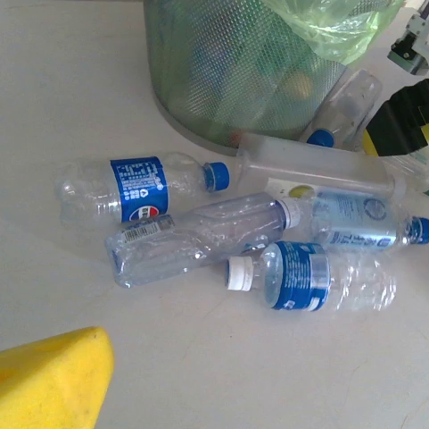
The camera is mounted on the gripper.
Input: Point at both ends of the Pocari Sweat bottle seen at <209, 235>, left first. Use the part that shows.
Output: <110, 263> and <298, 210>
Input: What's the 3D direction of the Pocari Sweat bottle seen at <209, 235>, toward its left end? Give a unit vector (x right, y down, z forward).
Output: (-0.92, 0.24, -0.31)
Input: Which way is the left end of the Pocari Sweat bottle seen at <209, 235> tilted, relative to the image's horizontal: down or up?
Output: down
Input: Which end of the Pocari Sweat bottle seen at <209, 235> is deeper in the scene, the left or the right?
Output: right
